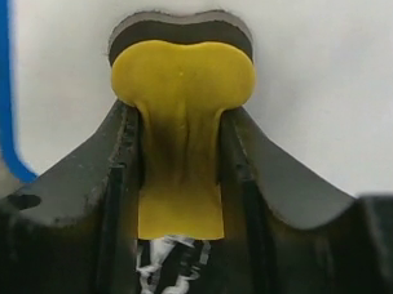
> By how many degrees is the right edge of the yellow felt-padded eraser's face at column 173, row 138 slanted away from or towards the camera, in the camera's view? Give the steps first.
Normal (right, down, forward): (0.08, 0.57, -0.82)
Result: 3 deg away from the camera
